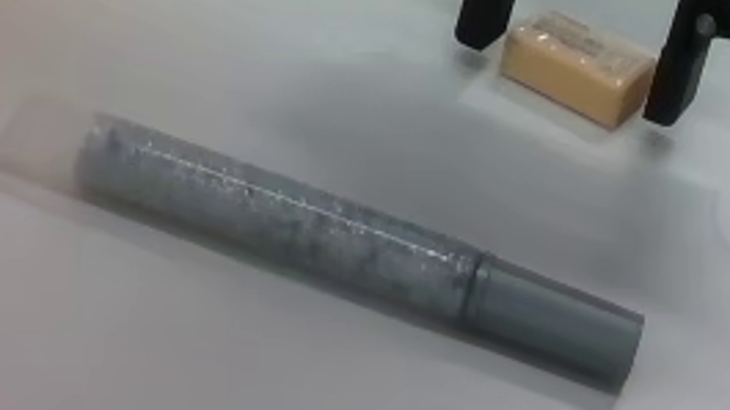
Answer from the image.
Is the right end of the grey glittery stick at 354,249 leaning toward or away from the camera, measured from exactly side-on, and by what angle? Toward the camera by 8°
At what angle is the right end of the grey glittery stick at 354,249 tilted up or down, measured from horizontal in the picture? Down by 21°
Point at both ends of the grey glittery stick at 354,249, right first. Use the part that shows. 634,356 and 81,146
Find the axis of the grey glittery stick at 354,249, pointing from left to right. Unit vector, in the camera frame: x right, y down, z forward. [0.93, 0.34, -0.14]
